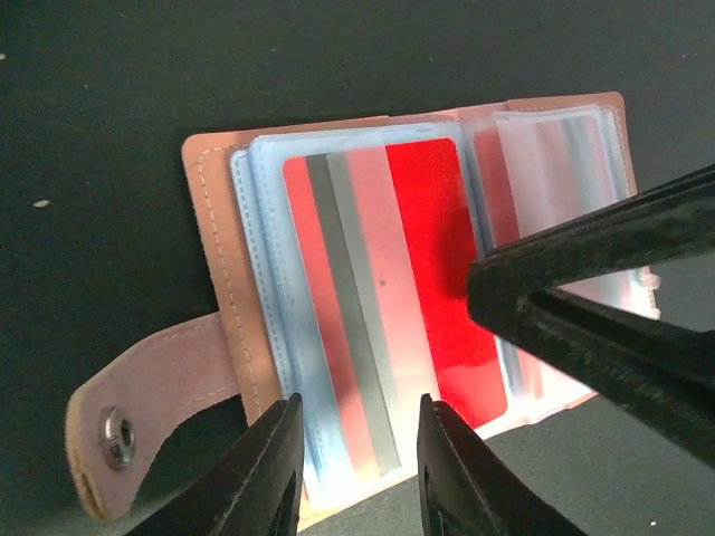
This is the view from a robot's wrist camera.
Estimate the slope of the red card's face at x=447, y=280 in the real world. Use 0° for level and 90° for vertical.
1 deg
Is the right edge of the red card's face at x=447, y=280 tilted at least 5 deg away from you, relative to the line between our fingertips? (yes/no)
yes
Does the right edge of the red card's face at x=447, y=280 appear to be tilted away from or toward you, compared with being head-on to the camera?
away
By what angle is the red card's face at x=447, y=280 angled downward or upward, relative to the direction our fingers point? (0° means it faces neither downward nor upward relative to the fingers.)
27 deg up
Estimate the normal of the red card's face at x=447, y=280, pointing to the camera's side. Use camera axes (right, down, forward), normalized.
(0.38, -0.03, -0.93)
